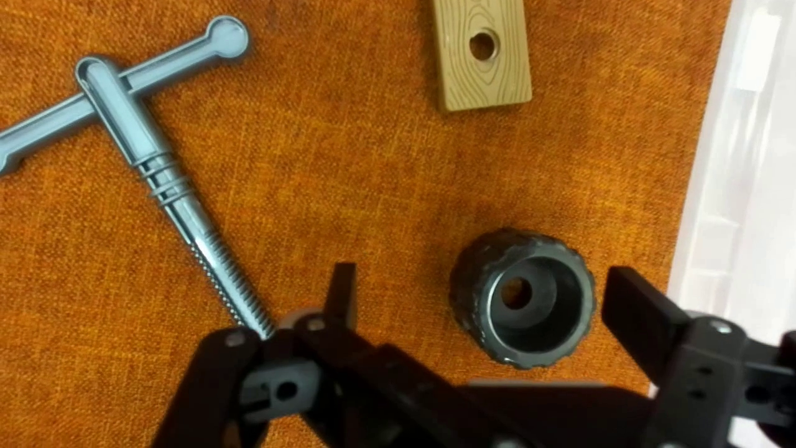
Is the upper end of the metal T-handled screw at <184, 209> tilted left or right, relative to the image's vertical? Left
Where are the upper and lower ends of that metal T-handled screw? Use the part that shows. <86, 57> and <266, 338>
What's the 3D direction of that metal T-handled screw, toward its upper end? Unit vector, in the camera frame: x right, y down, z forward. [-0.45, -0.86, -0.23]
